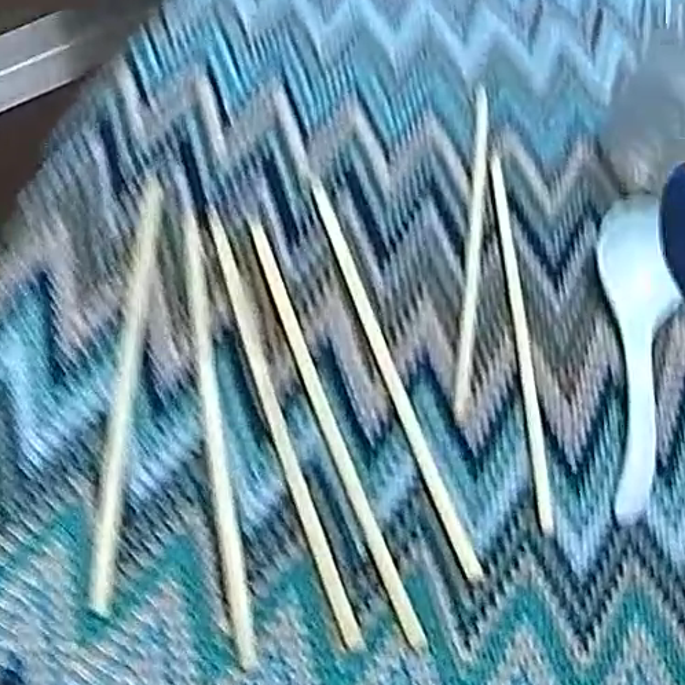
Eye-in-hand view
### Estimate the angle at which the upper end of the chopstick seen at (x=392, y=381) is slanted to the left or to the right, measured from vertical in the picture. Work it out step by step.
Ends: upper (x=313, y=174); lower (x=476, y=583)
Result: 22 degrees to the left

